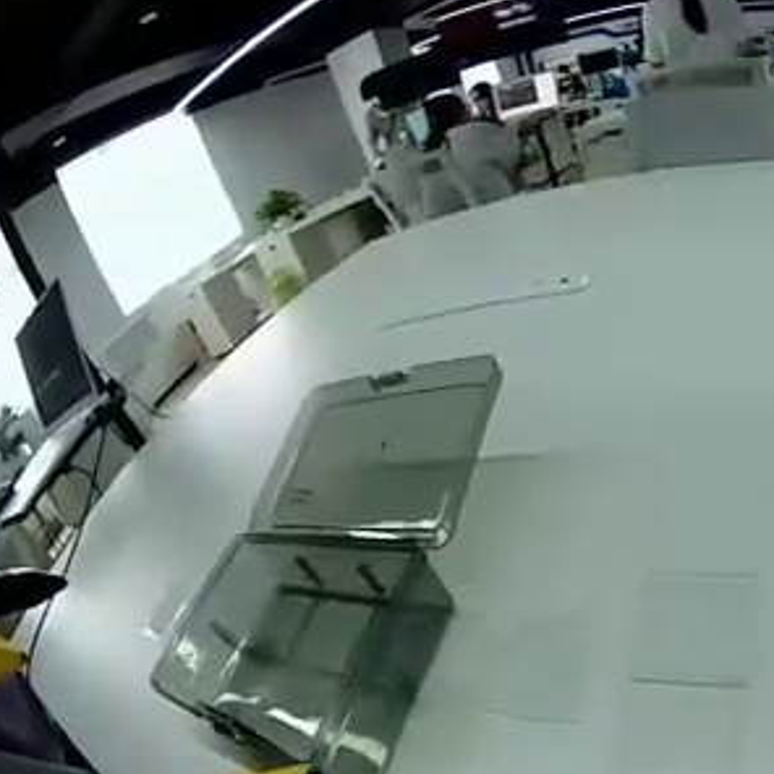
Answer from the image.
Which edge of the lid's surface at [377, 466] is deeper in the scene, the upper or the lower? The upper edge.
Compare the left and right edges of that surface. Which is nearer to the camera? The right edge.
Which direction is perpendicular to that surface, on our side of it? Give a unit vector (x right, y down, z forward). x=-0.56, y=-0.62, z=-0.54
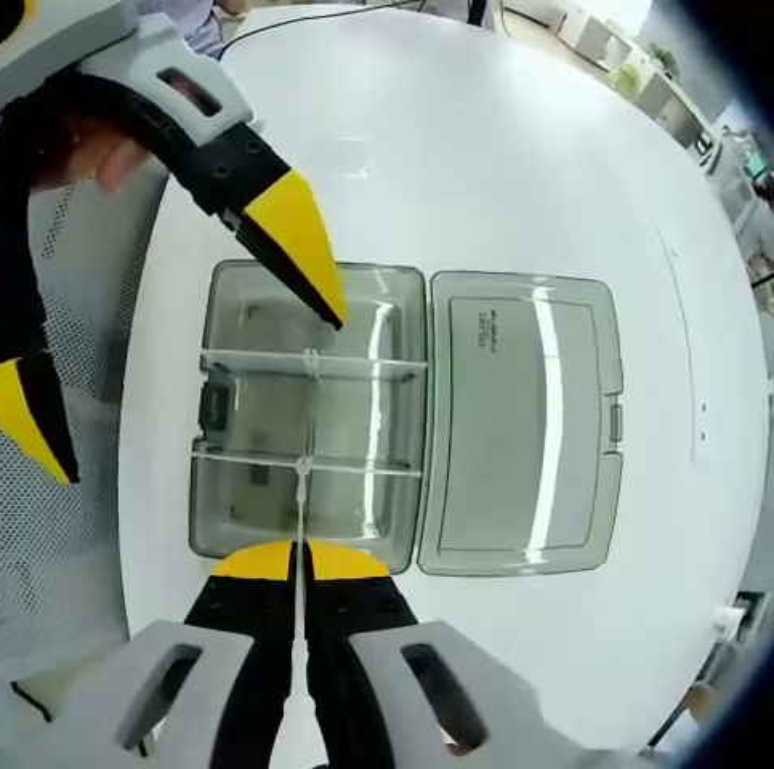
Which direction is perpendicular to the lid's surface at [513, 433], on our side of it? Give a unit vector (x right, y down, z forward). x=-0.11, y=-0.15, z=-0.98
